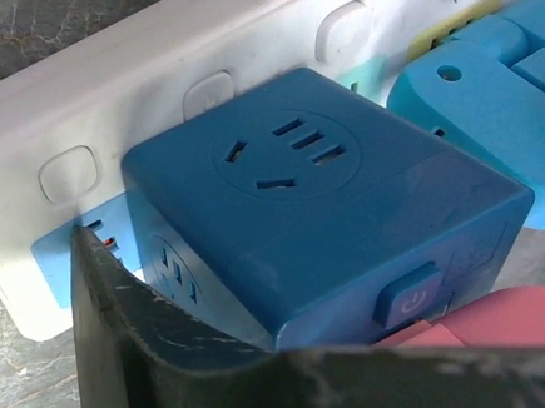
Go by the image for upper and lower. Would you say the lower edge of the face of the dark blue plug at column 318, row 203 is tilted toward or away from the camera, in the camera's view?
toward the camera
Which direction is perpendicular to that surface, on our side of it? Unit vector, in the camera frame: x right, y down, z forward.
[0.03, -0.66, -0.75]
